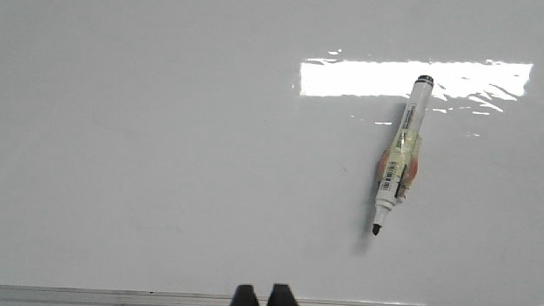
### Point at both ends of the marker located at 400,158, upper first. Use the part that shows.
427,75 and 376,235

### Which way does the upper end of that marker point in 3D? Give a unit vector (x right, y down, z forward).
[0.35, -0.87, 0.34]

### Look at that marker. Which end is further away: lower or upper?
Upper.

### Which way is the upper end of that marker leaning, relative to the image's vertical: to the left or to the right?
Right.

